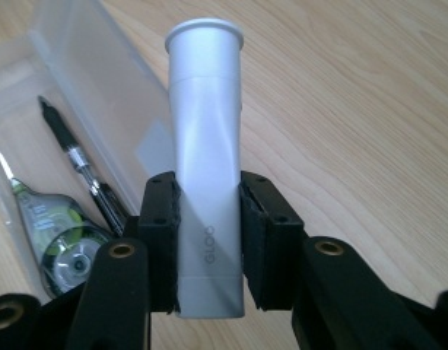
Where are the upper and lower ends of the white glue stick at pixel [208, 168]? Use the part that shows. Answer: [202, 18] and [214, 317]
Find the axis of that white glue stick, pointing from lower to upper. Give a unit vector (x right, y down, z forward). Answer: x=-0.05, y=-0.99, z=0.15
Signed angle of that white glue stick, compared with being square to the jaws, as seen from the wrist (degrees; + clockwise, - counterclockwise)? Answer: -2
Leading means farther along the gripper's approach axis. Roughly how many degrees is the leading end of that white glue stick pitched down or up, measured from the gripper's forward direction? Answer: Up by 63 degrees.
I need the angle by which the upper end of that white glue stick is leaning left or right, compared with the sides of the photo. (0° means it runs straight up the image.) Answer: Left by 2 degrees.
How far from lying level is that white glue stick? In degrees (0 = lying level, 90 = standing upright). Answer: 12 degrees.
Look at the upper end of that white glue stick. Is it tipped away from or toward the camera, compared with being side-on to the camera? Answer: Away from the camera.
